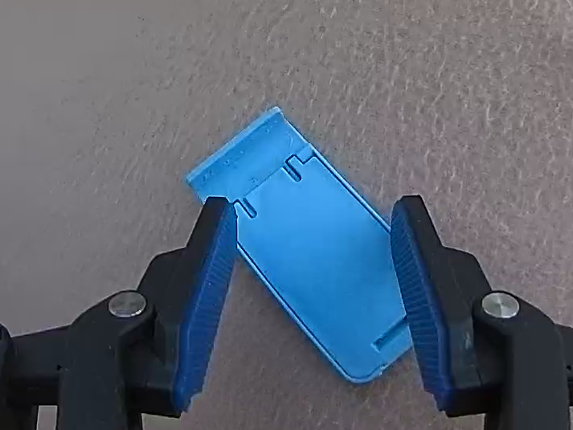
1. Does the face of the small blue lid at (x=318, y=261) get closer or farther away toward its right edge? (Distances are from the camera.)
Closer
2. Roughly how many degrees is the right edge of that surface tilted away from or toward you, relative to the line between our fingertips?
Toward me by 17 degrees
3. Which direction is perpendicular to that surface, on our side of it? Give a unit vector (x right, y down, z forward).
(-0.34, -0.18, -0.92)
